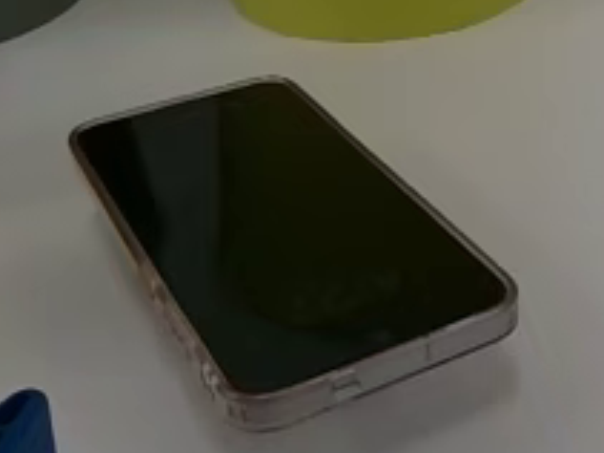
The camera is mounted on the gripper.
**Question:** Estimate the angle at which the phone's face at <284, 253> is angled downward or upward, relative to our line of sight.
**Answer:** up by 56 degrees

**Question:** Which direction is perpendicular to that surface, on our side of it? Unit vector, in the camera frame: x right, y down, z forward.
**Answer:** [-0.11, -0.84, -0.53]

